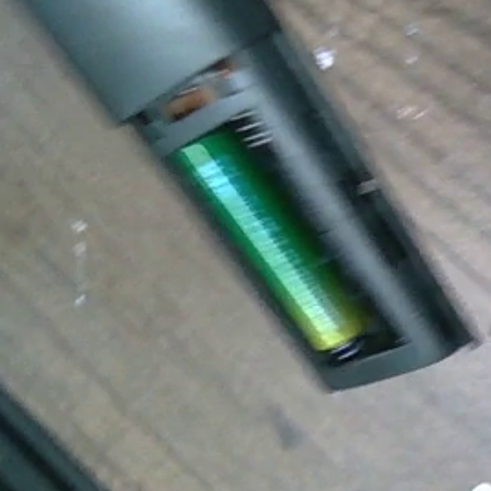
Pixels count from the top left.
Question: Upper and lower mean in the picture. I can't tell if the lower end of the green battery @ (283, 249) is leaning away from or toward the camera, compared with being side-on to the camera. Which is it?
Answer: away

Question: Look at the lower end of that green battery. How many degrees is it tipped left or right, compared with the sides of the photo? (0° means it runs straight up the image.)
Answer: right by 36 degrees

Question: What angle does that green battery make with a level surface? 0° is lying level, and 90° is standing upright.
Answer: 24 degrees

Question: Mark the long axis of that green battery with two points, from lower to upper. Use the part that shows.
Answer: (357, 352) and (201, 136)

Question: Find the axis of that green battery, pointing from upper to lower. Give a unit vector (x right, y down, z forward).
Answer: [0.56, 0.82, 0.13]

